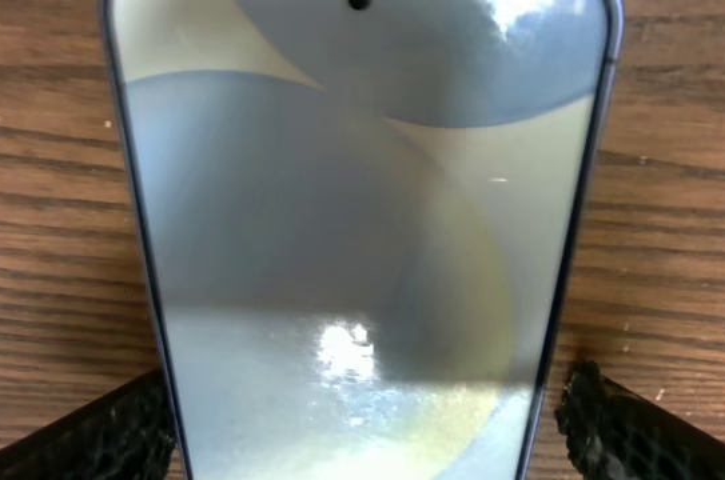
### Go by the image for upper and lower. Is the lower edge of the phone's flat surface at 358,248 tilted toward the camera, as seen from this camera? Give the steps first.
Normal (right, down, forward): x=-0.03, y=0.35, z=-0.93
Result: no

